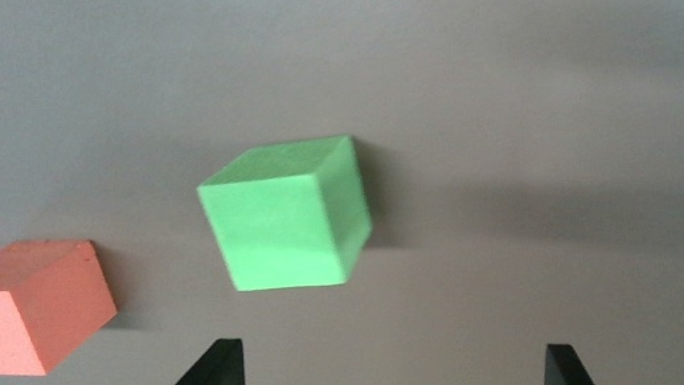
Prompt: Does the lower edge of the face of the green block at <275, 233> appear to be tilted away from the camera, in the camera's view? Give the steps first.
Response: Normal (right, down, forward): [-0.26, 0.38, -0.89]
Result: Yes

